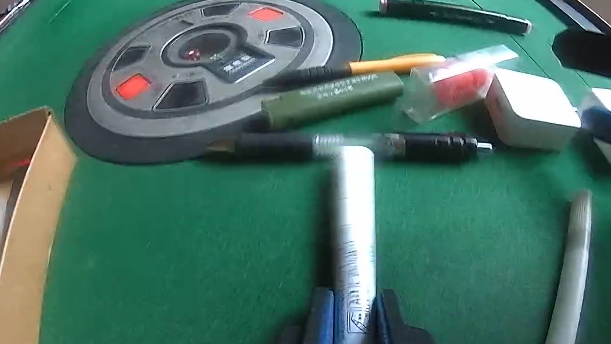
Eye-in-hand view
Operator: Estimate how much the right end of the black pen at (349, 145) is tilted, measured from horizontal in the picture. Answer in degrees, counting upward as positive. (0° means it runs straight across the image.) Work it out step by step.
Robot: Ends: right (492, 150); left (205, 148)
Result: 0
